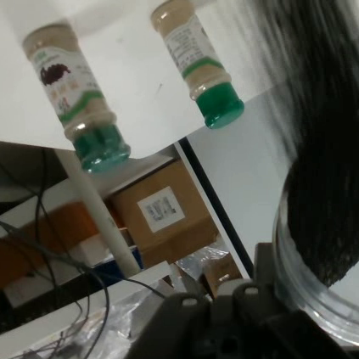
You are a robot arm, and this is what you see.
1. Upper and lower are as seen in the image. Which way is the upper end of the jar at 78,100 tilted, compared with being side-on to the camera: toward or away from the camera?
Away.
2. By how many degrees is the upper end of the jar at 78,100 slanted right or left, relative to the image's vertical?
25° left.
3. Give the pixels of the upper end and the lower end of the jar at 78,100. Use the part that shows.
44,27 and 109,168
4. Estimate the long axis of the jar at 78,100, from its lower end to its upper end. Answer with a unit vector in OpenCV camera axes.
x=-0.41, y=-0.90, z=0.15
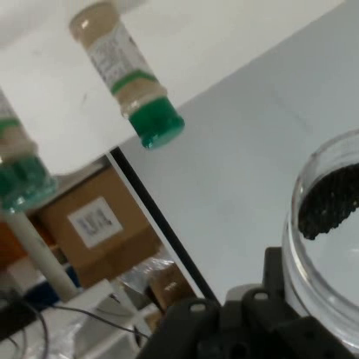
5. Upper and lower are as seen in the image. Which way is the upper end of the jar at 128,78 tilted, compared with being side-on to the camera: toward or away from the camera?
Away.
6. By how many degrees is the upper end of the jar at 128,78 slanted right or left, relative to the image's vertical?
32° left.
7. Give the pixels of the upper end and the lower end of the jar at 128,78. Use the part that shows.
84,8 and 168,141
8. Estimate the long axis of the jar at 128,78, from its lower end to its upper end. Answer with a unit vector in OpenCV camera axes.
x=-0.52, y=-0.85, z=0.10
